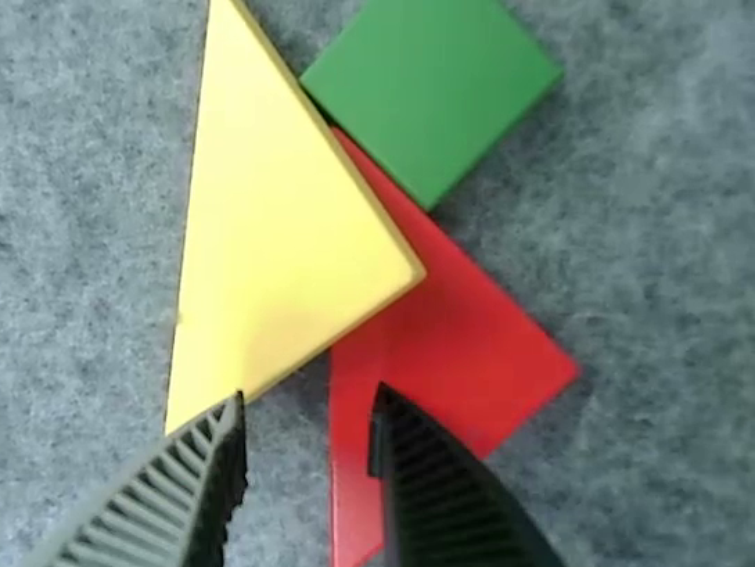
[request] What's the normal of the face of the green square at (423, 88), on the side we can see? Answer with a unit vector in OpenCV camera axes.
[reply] (0.02, 0.07, -1.00)
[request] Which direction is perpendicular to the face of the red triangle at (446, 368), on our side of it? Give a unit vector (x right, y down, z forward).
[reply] (-0.03, 0.08, -1.00)
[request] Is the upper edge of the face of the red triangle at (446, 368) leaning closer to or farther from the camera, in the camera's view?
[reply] closer
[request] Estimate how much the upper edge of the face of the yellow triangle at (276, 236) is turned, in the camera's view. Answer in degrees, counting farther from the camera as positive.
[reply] 0
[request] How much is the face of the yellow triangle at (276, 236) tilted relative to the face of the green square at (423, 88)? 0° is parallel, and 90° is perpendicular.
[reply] 18 degrees
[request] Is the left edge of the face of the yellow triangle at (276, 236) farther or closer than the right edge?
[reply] farther
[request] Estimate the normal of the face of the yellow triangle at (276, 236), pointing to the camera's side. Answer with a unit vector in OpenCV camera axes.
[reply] (-0.29, 0.06, -0.95)
